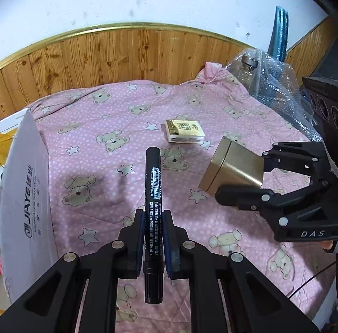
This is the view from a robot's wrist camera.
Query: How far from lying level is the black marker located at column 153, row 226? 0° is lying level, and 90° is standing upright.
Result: 8°
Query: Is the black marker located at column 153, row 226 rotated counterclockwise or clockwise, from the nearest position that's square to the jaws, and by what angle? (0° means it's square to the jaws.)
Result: 0°
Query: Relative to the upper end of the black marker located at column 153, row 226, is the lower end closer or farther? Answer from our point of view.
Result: Closer
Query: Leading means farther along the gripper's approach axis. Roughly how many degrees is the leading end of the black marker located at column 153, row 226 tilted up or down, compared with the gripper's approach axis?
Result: 48° up
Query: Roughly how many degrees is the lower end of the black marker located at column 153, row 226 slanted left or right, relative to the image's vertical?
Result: 0°
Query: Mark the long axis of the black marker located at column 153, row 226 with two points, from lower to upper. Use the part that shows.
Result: column 154, row 304 and column 153, row 146
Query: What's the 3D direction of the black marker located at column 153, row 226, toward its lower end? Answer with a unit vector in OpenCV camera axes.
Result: (0.05, 0.87, -0.49)
